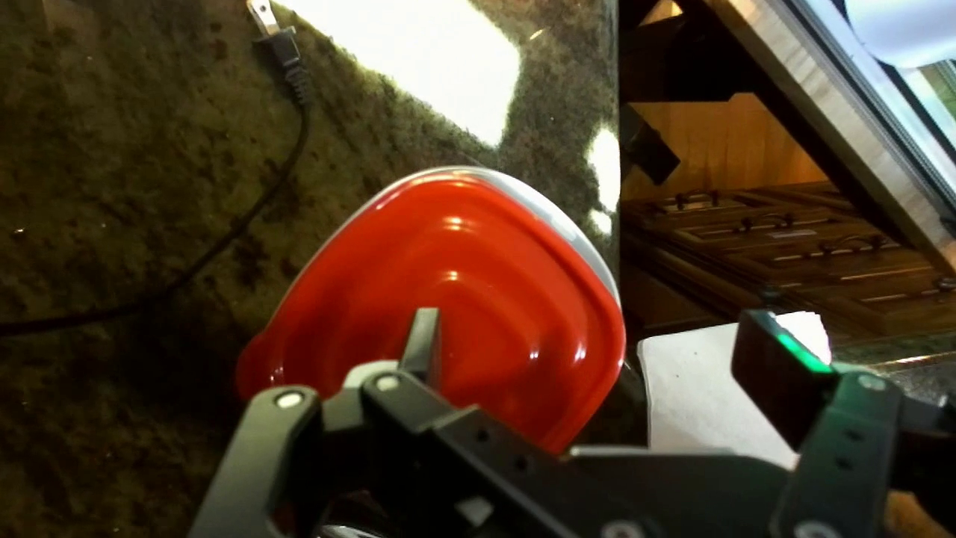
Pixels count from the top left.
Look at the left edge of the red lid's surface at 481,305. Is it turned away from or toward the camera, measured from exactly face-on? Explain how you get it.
Normal (right, down, forward): (0.20, 0.24, -0.95)
Result: Toward
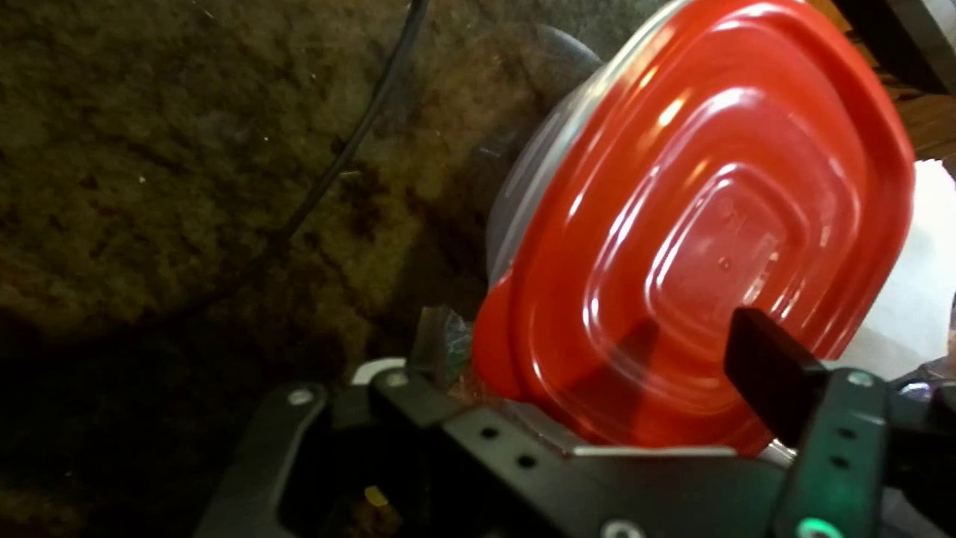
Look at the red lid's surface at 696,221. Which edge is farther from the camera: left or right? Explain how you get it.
Normal (right, down, forward): (0.39, 0.27, -0.88)
Result: Right
